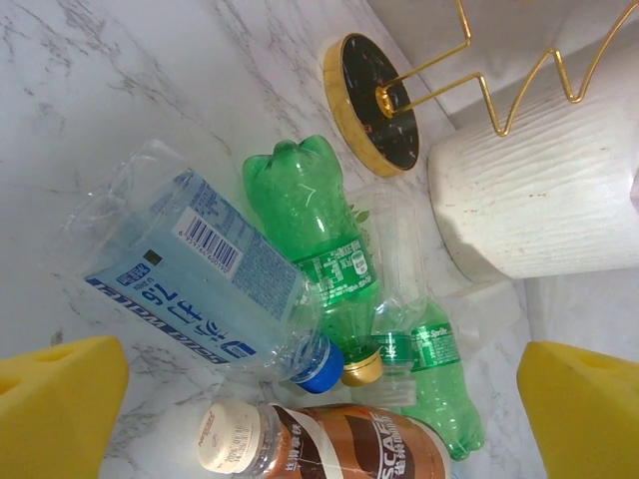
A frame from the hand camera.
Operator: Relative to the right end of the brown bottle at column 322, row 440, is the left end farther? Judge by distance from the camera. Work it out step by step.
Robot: Ends: left column 198, row 438; right column 448, row 442
Axis, right to left (right, down, forward): x=-0.83, y=-0.27, z=-0.49
Result: No
